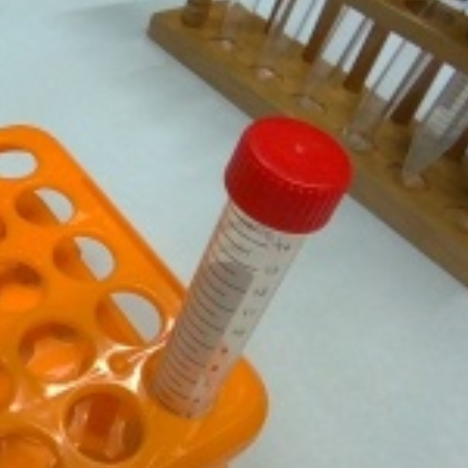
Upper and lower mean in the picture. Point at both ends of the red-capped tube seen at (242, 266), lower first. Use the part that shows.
(170, 411) and (313, 125)
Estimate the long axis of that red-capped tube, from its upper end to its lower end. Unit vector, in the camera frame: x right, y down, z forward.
x=-0.33, y=0.69, z=0.64
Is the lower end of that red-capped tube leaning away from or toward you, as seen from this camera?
away
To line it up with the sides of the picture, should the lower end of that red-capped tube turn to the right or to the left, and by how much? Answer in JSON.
{"turn": "right", "degrees": 27}
